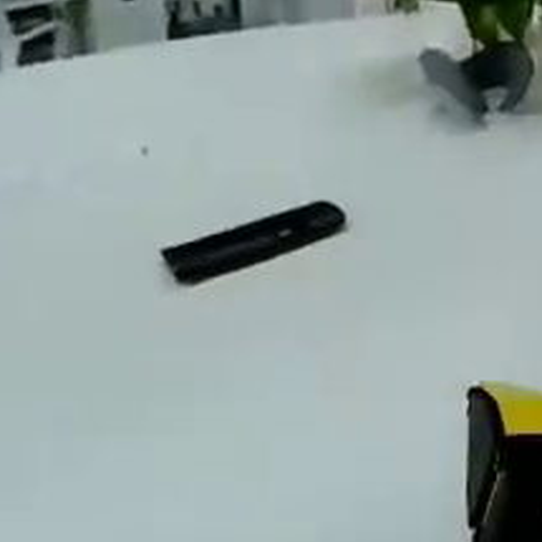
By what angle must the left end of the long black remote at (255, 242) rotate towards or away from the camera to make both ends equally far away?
Turn it 24 degrees away from the camera.

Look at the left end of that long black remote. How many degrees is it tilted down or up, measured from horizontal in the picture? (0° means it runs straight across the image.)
19 degrees down.

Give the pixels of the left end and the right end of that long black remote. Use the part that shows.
(168, 271) and (342, 211)

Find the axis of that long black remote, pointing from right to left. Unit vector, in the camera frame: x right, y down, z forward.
x=-0.86, y=0.32, z=-0.40

